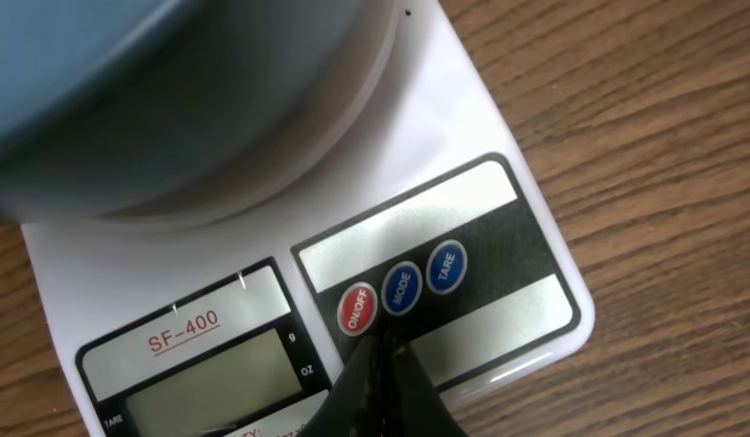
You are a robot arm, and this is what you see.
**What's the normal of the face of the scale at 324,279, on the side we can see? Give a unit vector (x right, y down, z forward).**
[-0.09, -0.06, -0.99]

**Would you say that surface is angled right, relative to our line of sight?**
nope

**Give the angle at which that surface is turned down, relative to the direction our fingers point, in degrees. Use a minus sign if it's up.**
-30

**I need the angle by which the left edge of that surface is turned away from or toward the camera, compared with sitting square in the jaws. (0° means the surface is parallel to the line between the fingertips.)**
3° away from the camera

